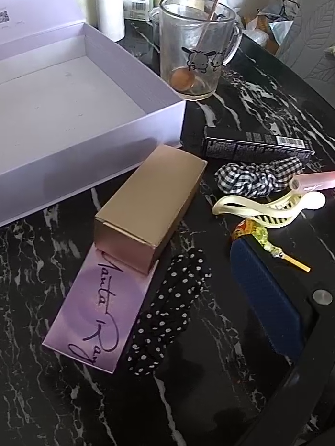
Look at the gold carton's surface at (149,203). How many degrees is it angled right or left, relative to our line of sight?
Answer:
12° right
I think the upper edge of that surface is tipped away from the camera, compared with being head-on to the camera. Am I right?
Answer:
yes
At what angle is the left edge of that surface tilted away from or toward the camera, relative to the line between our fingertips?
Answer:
3° toward the camera
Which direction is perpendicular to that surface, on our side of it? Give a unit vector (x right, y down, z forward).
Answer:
[0.20, -0.63, -0.75]
